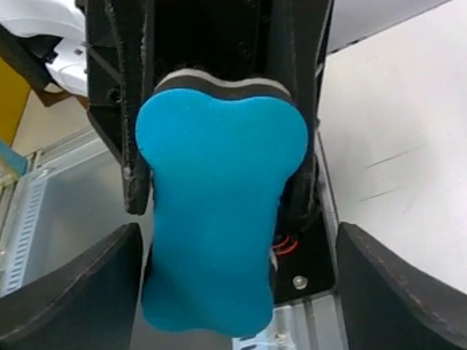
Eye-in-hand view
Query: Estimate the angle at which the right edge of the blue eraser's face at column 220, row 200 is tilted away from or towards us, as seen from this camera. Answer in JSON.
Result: {"direction": "away", "degrees": 1}
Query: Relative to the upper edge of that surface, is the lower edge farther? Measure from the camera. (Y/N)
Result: Y
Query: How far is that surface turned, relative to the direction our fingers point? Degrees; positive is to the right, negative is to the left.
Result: 4
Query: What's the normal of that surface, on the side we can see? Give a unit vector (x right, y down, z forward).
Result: (0.04, 0.43, -0.90)
